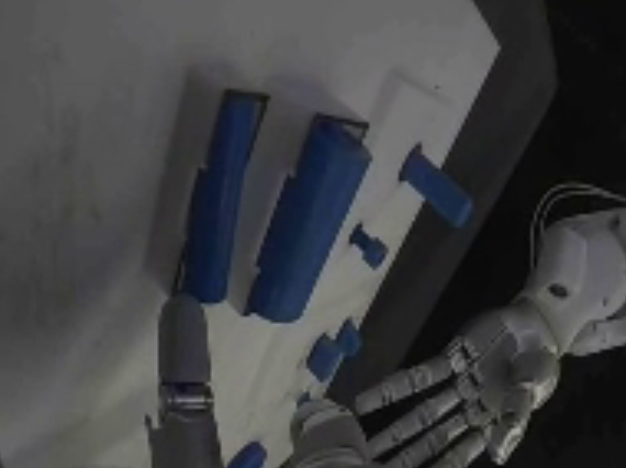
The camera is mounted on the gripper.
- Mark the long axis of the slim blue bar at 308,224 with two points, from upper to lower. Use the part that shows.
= 351,126 and 266,320
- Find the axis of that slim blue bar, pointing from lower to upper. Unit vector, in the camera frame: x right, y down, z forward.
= [0.46, -0.83, -0.32]
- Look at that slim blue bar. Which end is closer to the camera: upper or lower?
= upper
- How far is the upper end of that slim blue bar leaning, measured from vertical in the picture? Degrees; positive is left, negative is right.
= -23
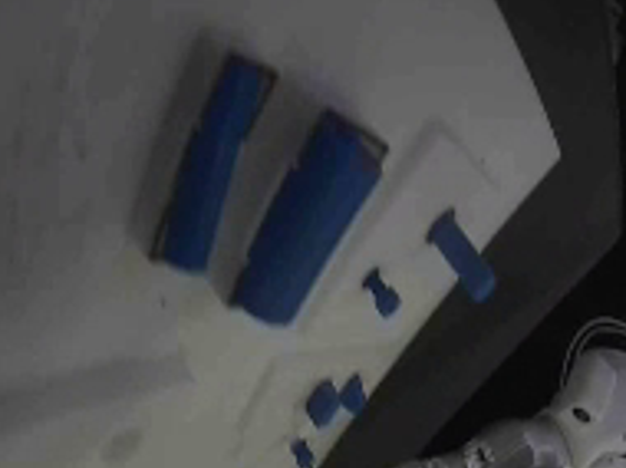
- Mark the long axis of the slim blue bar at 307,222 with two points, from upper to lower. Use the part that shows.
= 362,128 and 257,318
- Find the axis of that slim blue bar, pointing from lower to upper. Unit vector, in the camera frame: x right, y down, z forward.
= [0.53, -0.80, -0.28]
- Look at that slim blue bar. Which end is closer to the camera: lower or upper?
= upper
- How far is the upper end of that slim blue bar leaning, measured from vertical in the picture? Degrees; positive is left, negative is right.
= -29
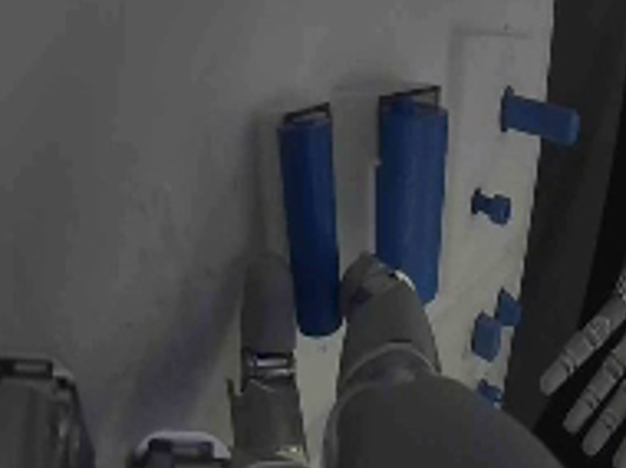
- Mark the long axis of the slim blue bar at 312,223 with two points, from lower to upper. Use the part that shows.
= 321,335 and 303,109
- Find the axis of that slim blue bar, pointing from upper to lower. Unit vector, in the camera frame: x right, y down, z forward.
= [0.09, 0.90, 0.42]
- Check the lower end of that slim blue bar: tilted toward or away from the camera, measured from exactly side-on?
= away
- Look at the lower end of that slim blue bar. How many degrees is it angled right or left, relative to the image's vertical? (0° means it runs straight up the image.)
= right by 5 degrees
